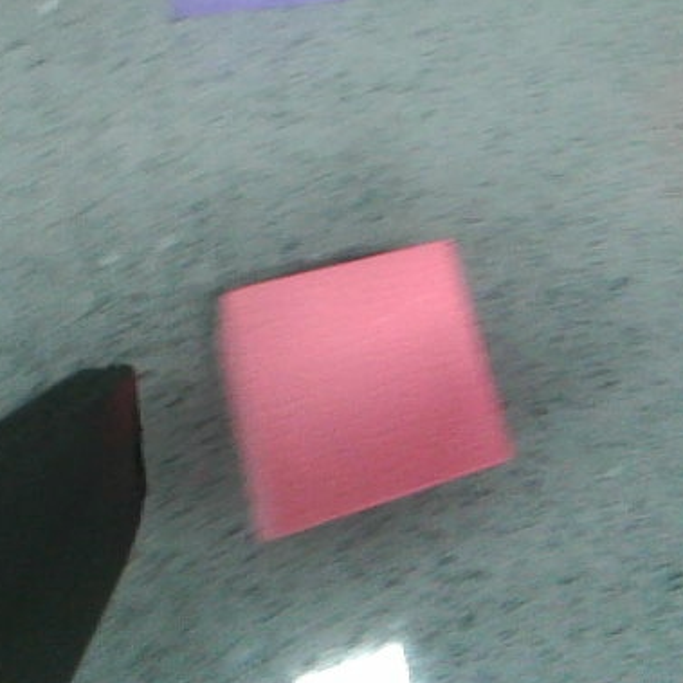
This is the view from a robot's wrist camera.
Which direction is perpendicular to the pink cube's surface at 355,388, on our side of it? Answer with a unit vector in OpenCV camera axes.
[0.13, -0.16, -0.98]
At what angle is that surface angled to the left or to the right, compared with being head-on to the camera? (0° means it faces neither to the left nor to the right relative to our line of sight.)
8 degrees right
